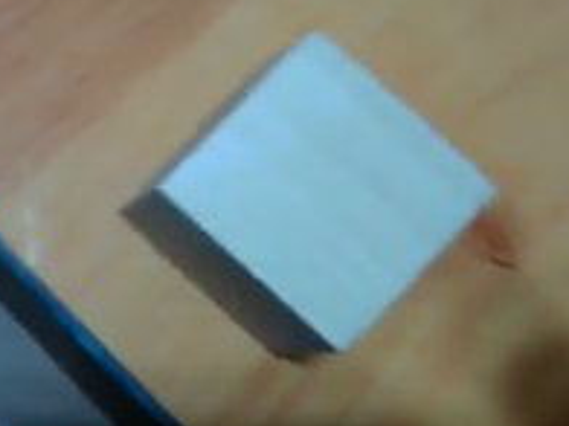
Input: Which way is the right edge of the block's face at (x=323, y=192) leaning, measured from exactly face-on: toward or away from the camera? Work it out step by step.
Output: Normal (right, down, forward): (0.27, -0.11, -0.96)
Result: away
